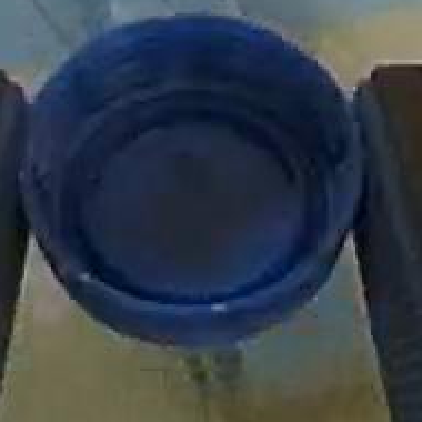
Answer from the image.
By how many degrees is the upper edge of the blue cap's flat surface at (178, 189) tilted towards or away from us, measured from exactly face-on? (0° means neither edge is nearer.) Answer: Away from us by 2°
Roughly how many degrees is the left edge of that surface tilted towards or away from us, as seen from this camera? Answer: 0°
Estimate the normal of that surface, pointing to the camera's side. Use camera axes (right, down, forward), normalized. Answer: (0.02, -0.03, -1.00)
